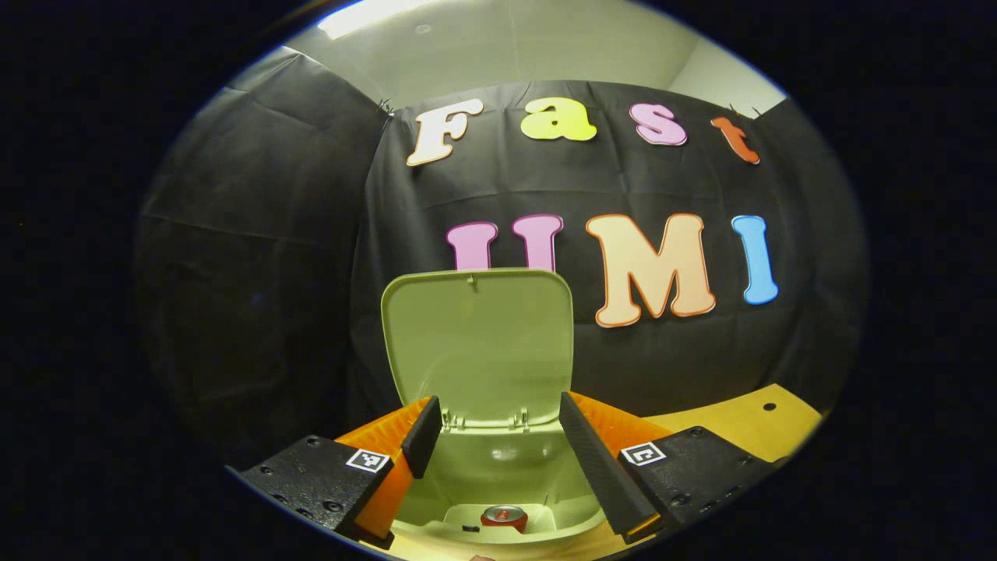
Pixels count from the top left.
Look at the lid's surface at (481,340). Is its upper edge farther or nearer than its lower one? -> Nearer.
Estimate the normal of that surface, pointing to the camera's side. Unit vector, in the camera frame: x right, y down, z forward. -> x=0.01, y=0.10, z=-0.99
